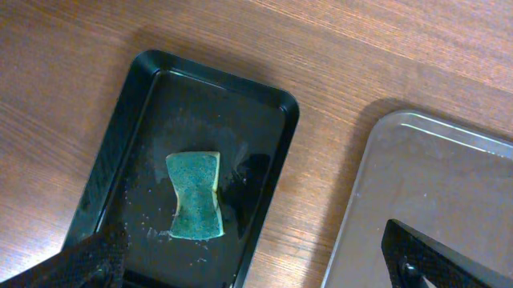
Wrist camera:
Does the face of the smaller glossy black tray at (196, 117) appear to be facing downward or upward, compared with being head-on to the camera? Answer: up
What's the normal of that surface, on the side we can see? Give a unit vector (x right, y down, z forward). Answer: [0.01, -0.07, -1.00]
